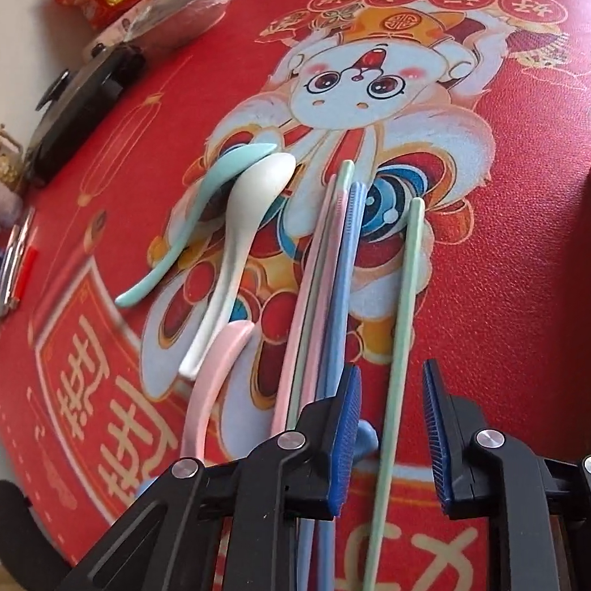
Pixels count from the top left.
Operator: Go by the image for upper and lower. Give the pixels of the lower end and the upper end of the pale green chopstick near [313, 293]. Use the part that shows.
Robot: [290, 430] and [344, 158]
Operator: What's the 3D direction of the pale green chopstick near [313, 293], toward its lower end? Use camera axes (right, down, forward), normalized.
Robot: x=-0.20, y=0.94, z=-0.29
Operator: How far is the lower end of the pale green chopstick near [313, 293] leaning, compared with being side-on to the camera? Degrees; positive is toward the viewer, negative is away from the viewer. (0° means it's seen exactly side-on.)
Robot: 21
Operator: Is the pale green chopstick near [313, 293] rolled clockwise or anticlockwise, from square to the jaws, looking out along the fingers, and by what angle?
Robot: Clockwise by 8 deg
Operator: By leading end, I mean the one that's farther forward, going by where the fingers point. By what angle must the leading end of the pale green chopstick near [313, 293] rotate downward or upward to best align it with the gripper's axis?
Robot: Turn it down by 55 deg
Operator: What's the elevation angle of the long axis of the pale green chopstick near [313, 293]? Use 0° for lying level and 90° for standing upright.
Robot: 2 deg
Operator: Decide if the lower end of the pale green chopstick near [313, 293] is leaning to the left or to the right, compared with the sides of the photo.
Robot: Left
